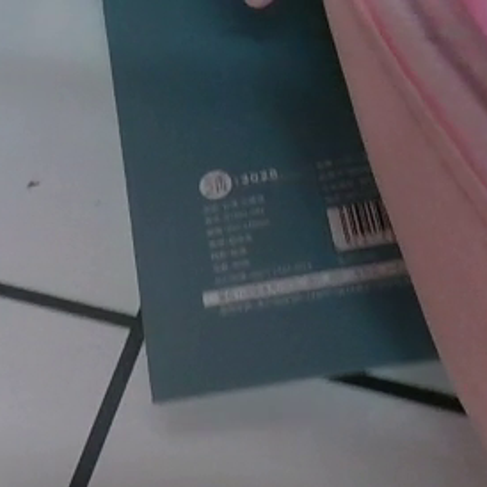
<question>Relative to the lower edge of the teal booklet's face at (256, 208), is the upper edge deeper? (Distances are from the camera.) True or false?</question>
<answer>True.</answer>
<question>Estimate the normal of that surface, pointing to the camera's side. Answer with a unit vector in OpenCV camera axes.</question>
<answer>x=-0.03, y=-0.55, z=-0.84</answer>
